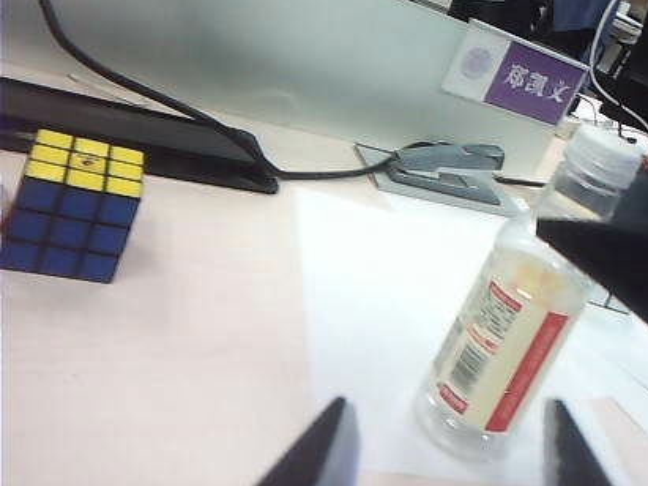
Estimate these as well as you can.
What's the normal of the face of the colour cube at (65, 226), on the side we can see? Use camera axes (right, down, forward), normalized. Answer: [0.19, 0.55, -0.81]
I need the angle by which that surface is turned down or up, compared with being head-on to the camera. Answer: Down by 32 degrees
